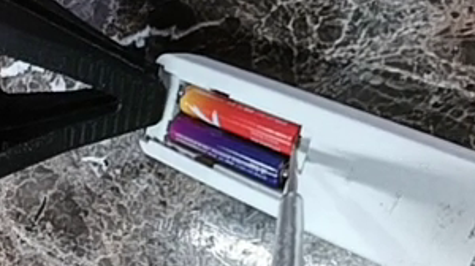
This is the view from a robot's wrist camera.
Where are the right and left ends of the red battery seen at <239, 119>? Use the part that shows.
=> <297, 142> and <182, 96>
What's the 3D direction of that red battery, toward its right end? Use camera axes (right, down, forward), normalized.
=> (0.80, 0.33, -0.51)
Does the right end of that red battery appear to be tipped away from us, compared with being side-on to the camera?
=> nope
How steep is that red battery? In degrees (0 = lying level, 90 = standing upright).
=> 2°
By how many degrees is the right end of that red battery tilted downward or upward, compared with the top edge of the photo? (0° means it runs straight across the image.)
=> 22° downward
